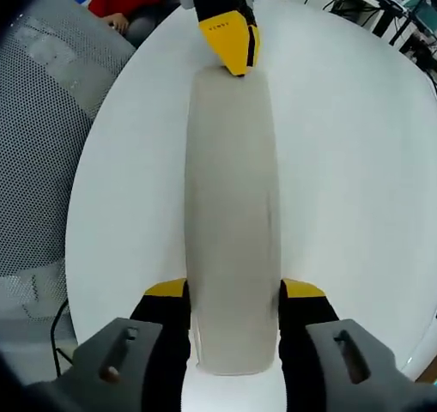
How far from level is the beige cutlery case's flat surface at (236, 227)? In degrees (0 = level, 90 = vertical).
2°
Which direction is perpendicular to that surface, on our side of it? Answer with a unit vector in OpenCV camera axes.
x=-0.07, y=-0.07, z=-0.99
